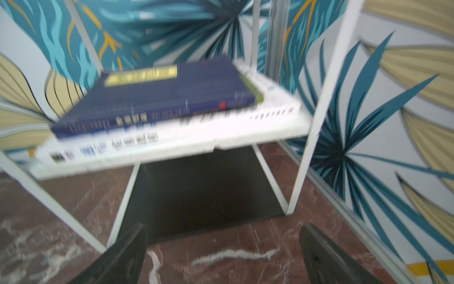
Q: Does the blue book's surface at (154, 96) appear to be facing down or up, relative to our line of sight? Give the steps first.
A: Normal (right, down, forward): (-0.05, -0.74, -0.67)
Result: Up
